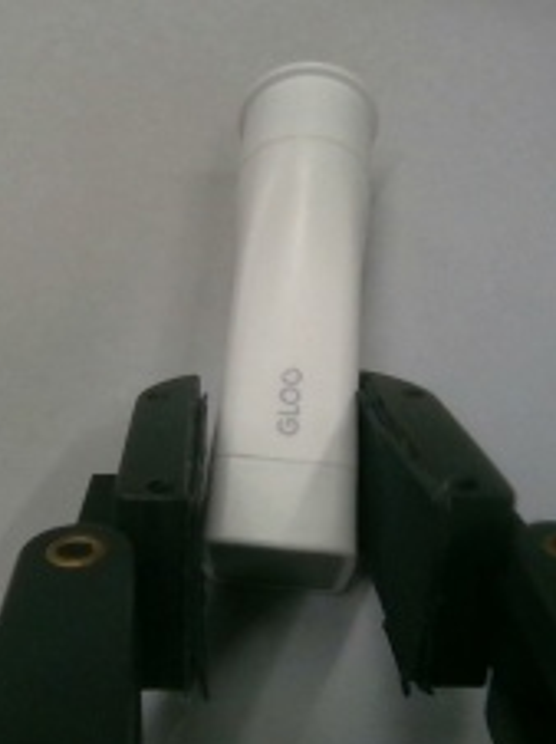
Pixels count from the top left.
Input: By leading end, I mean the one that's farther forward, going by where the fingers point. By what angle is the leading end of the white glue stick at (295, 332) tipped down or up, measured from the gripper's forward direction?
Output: up by 48 degrees
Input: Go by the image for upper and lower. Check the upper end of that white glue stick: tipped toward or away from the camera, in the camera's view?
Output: away
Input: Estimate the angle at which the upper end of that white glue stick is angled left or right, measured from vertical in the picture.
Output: right by 3 degrees
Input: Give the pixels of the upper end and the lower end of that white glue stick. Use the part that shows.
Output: (307, 64) and (282, 585)
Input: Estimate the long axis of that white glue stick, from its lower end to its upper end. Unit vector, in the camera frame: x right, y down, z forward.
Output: (0.05, -0.90, 0.44)
